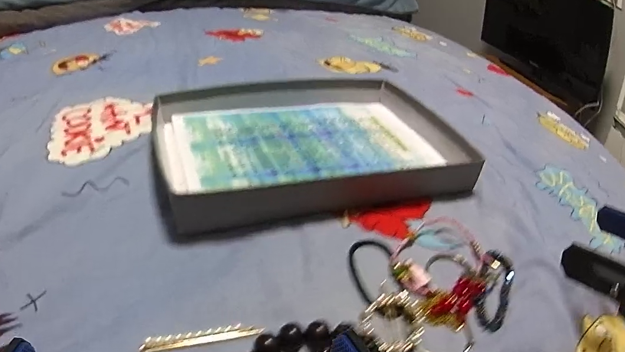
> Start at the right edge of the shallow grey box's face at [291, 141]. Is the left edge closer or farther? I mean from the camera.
closer
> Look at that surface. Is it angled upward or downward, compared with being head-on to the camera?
up
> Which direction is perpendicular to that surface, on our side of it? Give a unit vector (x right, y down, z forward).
x=0.14, y=-0.81, z=-0.57
